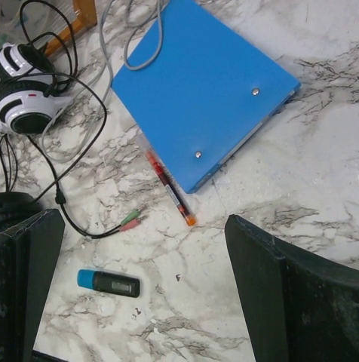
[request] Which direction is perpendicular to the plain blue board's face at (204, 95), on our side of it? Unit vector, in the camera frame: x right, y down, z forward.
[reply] x=-0.55, y=-0.15, z=-0.82
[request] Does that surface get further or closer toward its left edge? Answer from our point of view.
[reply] further
